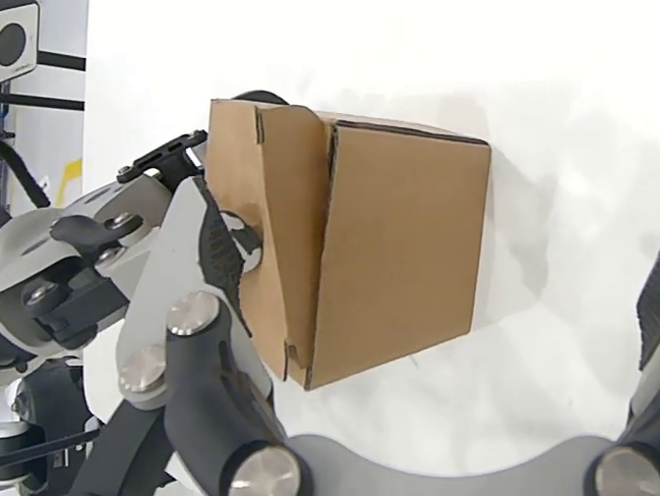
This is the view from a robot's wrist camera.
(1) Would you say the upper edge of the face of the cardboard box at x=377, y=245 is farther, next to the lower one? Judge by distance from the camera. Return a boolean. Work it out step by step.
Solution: Normal (right, down, forward): [0.51, 0.30, -0.81]
Result: false
